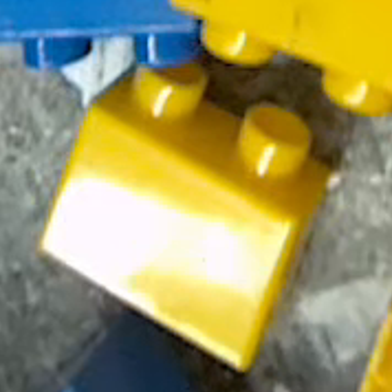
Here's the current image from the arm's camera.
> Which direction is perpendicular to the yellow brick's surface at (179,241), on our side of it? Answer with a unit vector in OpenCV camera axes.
[-0.36, 0.35, -0.87]
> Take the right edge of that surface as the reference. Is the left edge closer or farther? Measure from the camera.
farther
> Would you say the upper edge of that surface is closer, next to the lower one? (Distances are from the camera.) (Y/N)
Y
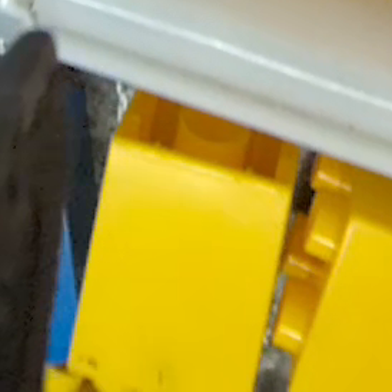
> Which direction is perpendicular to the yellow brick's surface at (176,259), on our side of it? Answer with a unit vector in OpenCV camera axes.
[-0.20, 0.52, -0.83]
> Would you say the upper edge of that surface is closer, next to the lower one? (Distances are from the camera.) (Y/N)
Y
